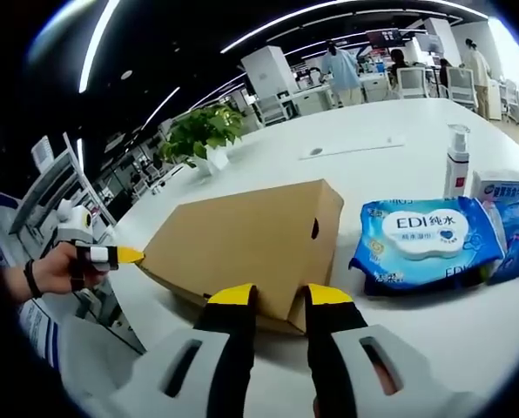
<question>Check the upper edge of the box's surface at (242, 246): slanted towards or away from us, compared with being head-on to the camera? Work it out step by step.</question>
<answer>Normal (right, down, forward): (-0.46, -0.67, -0.57)
Result: Away from us</answer>
